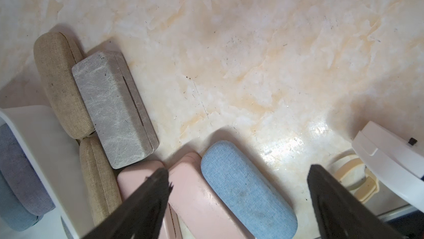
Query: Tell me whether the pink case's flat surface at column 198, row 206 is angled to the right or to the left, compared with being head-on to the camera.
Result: to the left
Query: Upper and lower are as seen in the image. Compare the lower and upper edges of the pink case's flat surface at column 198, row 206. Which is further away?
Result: the lower edge
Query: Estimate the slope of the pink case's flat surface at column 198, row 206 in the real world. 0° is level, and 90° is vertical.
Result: 2°
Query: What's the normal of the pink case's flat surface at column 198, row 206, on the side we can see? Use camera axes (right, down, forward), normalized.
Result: (-0.27, 0.27, -0.92)
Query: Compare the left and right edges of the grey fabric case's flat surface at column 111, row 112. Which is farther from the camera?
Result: the left edge
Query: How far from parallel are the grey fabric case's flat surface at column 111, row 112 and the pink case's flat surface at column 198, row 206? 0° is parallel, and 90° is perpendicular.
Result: 2°
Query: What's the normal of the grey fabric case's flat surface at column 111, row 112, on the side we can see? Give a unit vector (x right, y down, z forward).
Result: (-0.31, 0.28, -0.91)
